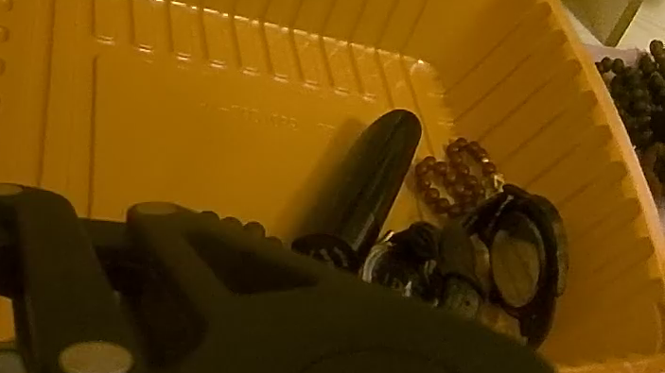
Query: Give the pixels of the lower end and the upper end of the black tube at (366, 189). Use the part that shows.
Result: (326, 268) and (402, 108)
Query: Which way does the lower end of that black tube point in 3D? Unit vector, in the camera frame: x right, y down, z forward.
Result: x=-0.34, y=0.61, z=-0.71
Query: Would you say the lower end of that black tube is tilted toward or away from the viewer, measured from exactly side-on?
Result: toward the viewer
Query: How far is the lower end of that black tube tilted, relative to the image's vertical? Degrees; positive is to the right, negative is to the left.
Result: -26
